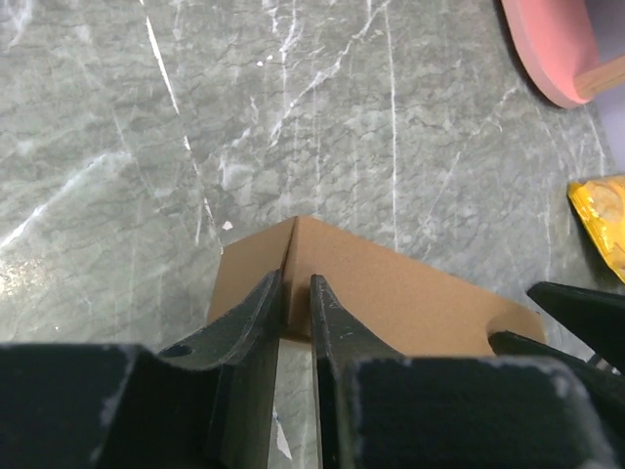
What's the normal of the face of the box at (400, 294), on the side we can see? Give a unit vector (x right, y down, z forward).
x=0.54, y=-0.25, z=-0.81
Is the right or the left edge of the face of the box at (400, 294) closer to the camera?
left
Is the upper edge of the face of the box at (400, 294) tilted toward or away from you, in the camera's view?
away
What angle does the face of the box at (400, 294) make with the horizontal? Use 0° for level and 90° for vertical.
6°
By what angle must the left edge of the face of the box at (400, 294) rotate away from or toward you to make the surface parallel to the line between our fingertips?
turn it 33° away from me
